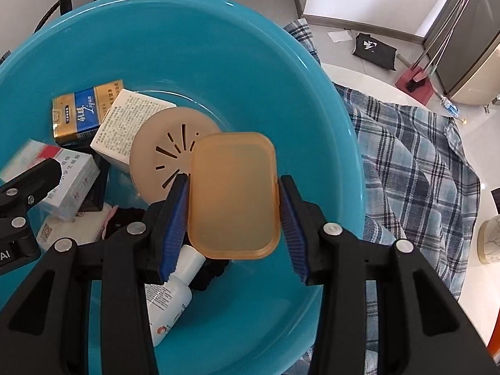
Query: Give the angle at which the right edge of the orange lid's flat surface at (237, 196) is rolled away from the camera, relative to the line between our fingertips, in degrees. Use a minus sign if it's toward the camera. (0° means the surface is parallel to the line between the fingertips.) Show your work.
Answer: Normal (right, down, forward): [-0.01, -0.24, -0.97]
Line between the fingertips: [1.00, -0.01, 0.08]
Result: -5
